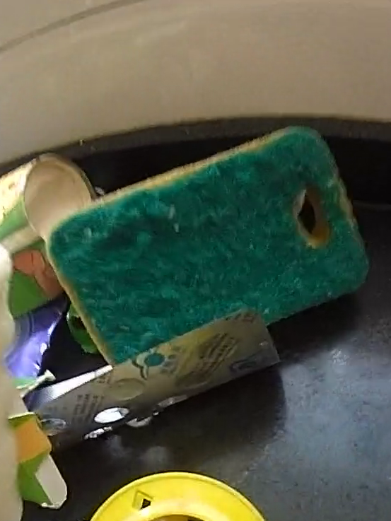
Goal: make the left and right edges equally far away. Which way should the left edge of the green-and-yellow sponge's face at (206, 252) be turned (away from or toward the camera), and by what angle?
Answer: turn it away from the camera by 14 deg
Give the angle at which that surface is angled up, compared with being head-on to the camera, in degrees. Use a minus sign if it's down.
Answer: 1
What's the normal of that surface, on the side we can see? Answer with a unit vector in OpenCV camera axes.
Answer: (0.22, 0.00, -0.98)
